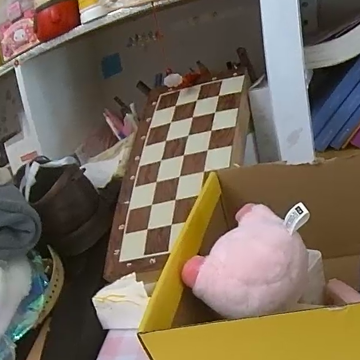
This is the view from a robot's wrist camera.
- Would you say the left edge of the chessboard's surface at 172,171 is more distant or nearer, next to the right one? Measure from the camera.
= More distant.
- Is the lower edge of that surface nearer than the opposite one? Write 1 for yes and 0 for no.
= 1
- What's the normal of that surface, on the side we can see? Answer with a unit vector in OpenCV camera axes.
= [-0.41, -0.58, -0.71]
